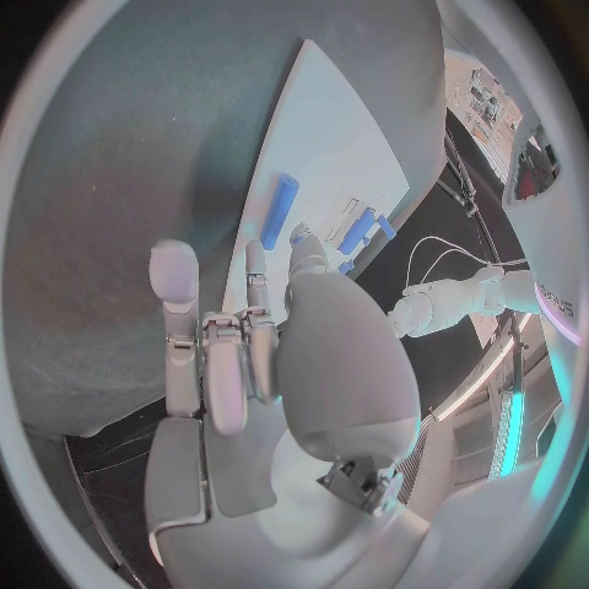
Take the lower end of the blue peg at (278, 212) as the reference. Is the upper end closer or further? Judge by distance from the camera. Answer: closer
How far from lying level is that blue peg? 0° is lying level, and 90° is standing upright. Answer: 2°
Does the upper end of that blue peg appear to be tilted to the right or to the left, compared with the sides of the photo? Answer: right
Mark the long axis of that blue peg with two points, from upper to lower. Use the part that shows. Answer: (292, 176) and (264, 248)
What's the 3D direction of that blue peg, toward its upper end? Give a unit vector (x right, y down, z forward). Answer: x=0.44, y=-0.57, z=-0.69
